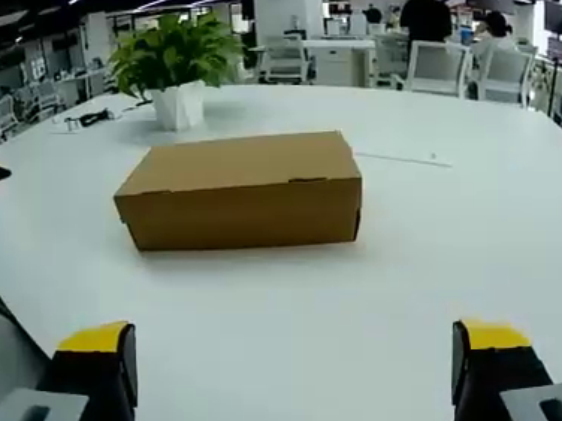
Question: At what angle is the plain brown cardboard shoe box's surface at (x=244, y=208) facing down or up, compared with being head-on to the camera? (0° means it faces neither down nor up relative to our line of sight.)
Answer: 36 degrees down

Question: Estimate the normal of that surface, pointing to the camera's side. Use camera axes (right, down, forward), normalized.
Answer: (0.00, 0.60, -0.80)

